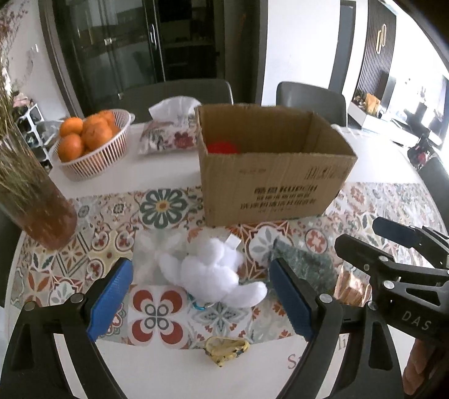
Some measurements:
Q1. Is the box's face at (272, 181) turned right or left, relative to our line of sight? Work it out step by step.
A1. Normal (right, down, forward): [0.13, 0.79, -0.60]
Result: right

